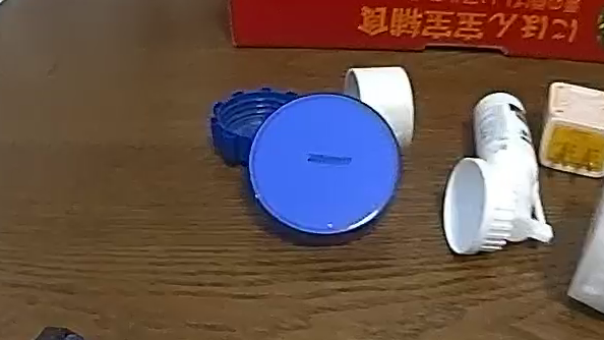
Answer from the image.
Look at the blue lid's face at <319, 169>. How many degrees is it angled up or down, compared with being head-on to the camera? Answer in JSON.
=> {"direction": "up", "degrees": 22}
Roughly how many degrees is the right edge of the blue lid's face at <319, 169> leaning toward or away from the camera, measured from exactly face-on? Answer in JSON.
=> {"direction": "toward", "degrees": 1}
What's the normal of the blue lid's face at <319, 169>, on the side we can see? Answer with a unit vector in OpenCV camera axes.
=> (-0.04, -0.38, -0.93)
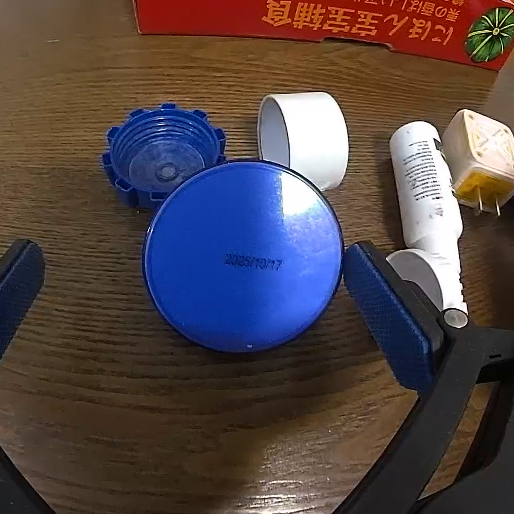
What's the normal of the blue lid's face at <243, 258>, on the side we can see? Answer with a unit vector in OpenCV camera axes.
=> (0.13, 0.14, -0.98)
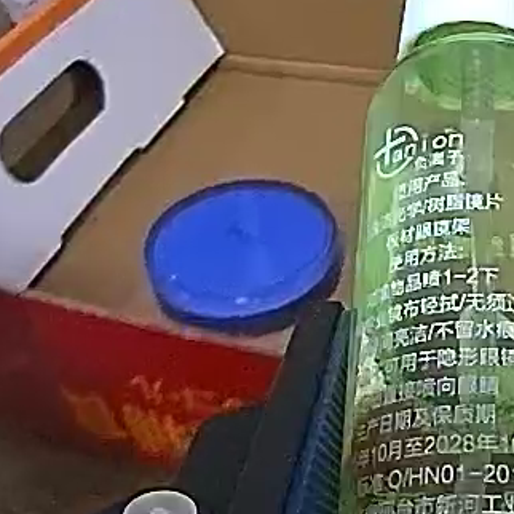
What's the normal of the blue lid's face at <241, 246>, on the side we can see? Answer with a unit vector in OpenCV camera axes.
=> (-0.17, -0.75, -0.64)
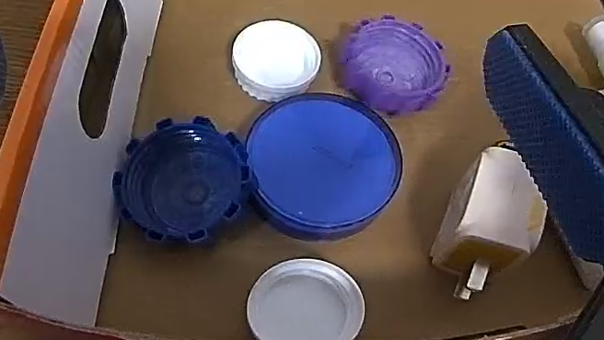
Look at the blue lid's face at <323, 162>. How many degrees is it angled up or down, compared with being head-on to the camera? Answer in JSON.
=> {"direction": "up", "degrees": 27}
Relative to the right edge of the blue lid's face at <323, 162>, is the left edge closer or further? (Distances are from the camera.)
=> Closer
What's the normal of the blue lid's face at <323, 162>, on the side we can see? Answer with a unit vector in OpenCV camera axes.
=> (0.18, -0.43, -0.89)
